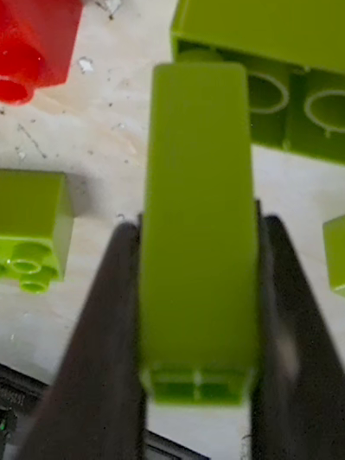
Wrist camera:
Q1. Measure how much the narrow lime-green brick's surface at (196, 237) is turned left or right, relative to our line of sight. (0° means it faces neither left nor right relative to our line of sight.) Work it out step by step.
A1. Normal (right, down, forward): (0.04, -0.31, -0.95)
Result: right by 4°

